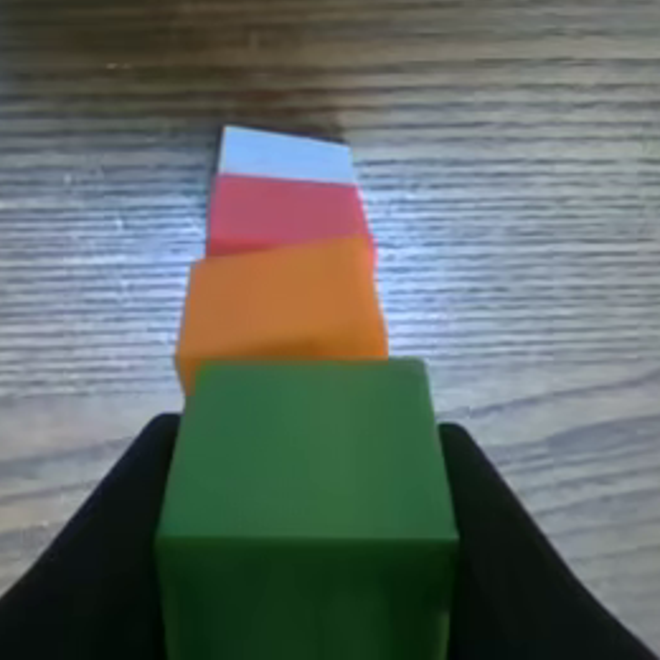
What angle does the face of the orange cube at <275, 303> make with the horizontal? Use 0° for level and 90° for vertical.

78°

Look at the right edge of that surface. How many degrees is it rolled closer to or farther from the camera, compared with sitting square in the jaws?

5° closer to the camera

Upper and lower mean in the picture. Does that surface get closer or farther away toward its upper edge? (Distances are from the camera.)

farther away

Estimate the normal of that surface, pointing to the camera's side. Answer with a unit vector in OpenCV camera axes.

[-0.05, -0.73, -0.68]

